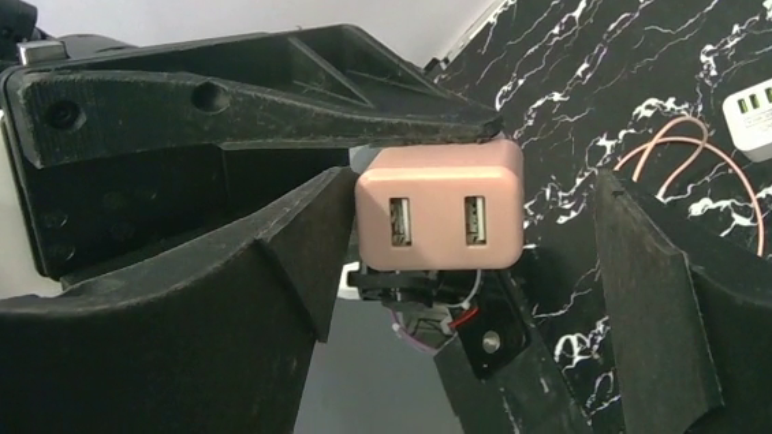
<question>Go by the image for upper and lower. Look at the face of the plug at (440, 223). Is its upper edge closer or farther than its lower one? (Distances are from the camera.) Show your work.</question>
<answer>Normal (right, down, forward): [-0.24, 0.29, -0.93]
Result: Closer.</answer>
